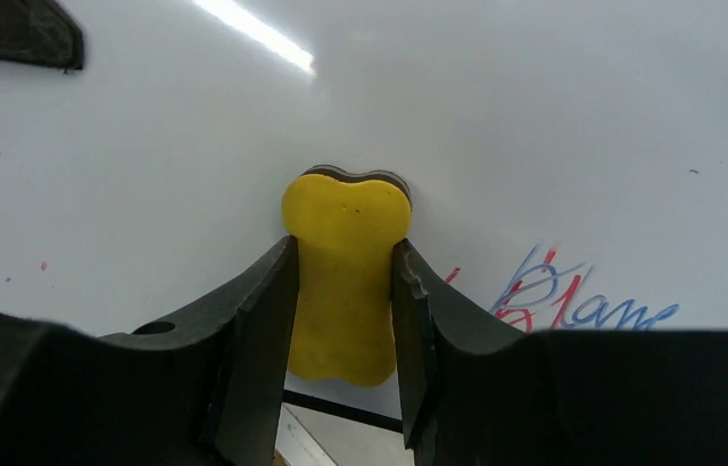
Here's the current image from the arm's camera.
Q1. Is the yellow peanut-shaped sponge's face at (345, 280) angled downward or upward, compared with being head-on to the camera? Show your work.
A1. Normal (right, down, forward): x=-0.10, y=0.36, z=-0.93
Result: down

